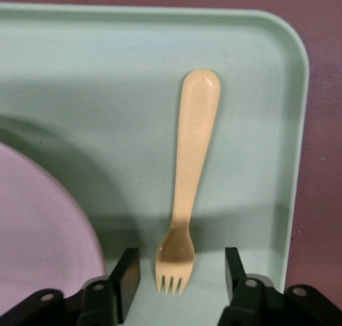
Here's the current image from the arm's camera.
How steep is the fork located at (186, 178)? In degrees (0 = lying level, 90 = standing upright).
1 degree
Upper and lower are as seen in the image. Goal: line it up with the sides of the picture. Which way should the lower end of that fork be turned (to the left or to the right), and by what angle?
turn it 8 degrees right
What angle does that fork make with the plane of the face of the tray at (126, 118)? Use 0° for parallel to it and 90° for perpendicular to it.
0 degrees
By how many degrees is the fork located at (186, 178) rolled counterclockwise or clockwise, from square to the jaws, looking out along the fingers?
9 degrees CW
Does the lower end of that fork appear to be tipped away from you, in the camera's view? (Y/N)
Y
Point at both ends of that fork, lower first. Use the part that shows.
(170, 292) and (202, 68)
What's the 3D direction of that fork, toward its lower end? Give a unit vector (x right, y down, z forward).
[-0.12, 0.96, 0.27]
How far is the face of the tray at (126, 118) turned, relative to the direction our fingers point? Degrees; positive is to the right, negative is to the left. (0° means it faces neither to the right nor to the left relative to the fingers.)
2
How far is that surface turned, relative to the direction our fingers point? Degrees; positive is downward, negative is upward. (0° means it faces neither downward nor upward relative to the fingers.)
9
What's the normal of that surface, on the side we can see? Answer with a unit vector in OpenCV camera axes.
[-0.06, 0.26, -0.96]
